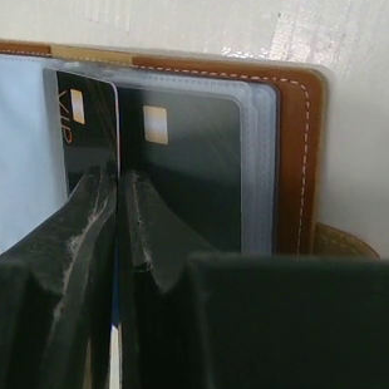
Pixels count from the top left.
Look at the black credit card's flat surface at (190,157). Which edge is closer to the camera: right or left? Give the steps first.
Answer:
Normal (right, down, forward): (-0.47, 0.37, -0.80)
Result: Right
